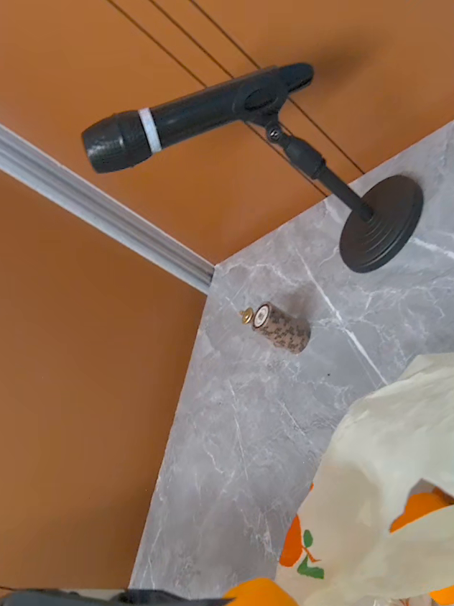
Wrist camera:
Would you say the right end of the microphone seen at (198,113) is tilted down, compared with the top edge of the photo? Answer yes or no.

No.

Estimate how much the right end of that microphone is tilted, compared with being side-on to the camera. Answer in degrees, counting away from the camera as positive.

7

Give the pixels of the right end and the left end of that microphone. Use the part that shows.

(313,72) and (86,153)

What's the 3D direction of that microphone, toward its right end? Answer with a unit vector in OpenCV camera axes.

x=0.94, y=-0.33, z=0.07

